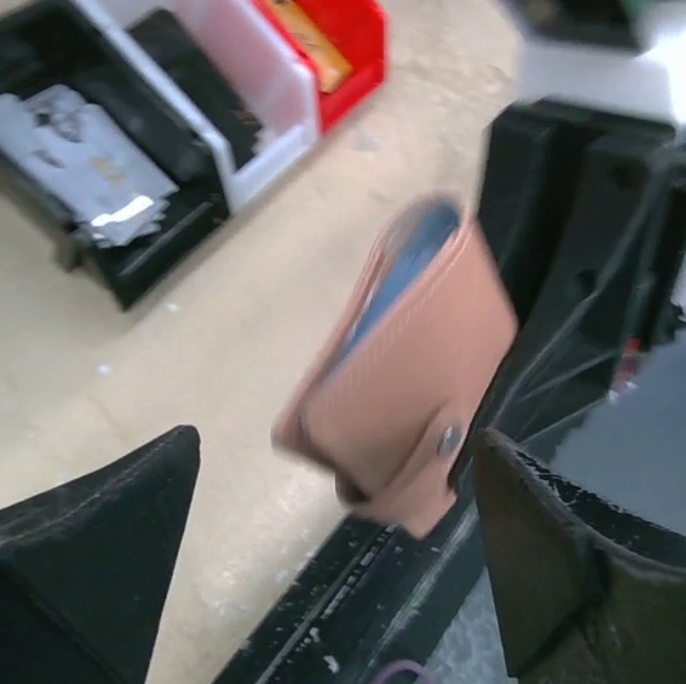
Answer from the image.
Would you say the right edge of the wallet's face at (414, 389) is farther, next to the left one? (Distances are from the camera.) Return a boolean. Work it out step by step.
Normal (right, down, forward): (0.68, 0.38, -0.63)
Result: true

